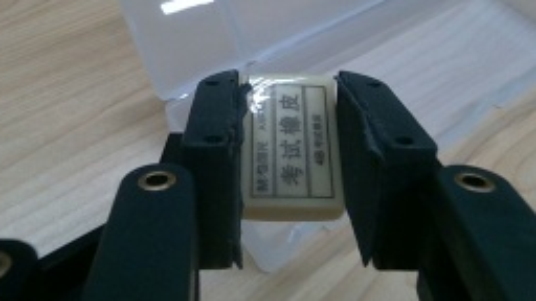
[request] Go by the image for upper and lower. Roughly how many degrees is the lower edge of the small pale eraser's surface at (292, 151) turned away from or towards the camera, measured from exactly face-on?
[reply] 26 degrees towards.
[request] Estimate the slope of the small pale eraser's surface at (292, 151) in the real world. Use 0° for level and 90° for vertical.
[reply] 6 degrees.
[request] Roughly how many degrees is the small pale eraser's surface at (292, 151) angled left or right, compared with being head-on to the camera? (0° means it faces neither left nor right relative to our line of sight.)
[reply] 7 degrees right.
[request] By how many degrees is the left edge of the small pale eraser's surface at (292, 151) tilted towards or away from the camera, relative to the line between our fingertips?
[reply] 1 degree towards.
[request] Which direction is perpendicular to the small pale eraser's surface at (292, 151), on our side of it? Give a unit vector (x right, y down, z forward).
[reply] (0.07, -0.44, -0.90)
